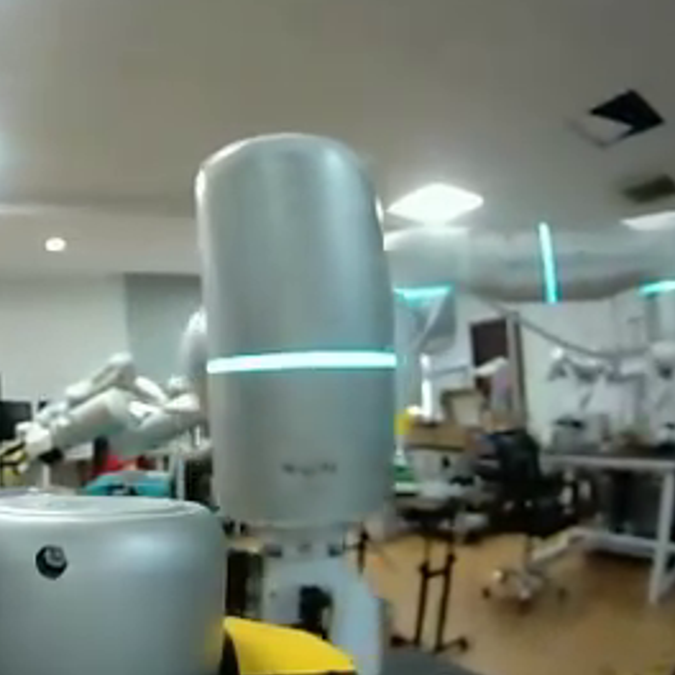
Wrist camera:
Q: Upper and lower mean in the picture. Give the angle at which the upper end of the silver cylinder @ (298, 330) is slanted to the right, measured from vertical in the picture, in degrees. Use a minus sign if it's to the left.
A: -2
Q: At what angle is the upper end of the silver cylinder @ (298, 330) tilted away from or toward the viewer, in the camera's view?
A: 8° away
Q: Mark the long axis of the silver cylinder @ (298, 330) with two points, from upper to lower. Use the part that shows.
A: (281, 135) and (297, 527)
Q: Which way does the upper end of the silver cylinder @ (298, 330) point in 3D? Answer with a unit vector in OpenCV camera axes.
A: x=-0.03, y=-0.99, z=0.10
